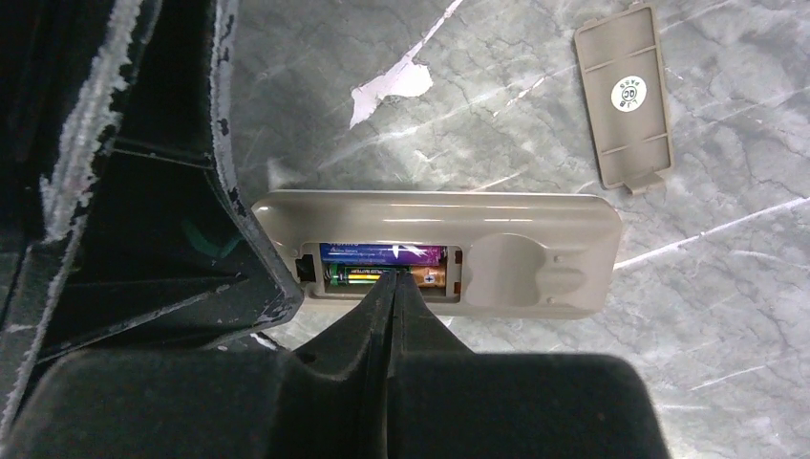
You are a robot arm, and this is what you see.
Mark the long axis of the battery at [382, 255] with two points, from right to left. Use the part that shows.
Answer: [444, 255] and [320, 254]
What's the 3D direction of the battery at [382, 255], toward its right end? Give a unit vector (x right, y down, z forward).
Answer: (1.00, 0.00, -0.07)
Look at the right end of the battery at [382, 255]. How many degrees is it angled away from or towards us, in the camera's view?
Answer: 7° towards
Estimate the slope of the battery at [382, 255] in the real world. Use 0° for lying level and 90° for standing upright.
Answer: 1°
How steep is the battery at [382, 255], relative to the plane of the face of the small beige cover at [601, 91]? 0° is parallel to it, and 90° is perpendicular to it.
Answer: 2°
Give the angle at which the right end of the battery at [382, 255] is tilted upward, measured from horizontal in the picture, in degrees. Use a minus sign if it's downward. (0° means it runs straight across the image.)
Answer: 0
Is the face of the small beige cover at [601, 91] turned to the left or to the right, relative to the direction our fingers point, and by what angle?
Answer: 5° left
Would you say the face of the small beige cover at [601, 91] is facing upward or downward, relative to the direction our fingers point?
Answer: up
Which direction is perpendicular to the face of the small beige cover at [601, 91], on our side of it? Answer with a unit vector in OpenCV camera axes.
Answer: (-0.10, 0.40, -0.91)
